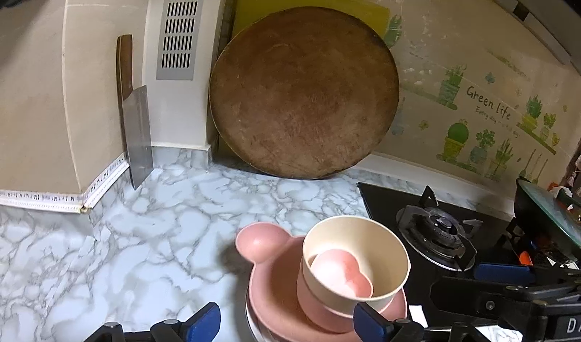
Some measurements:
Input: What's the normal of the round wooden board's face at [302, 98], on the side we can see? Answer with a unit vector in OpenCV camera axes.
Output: (0.11, 0.51, -0.85)
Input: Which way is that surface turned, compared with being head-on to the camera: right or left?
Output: right
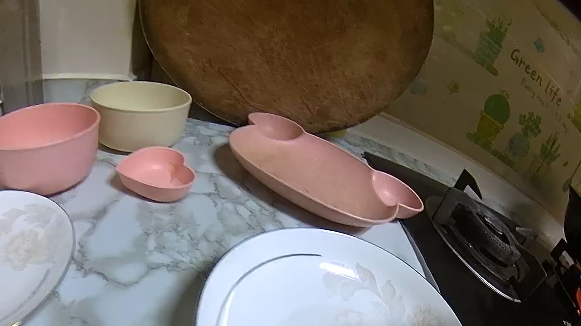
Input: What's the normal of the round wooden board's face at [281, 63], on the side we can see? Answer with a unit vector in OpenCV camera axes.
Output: (0.20, 0.52, -0.83)
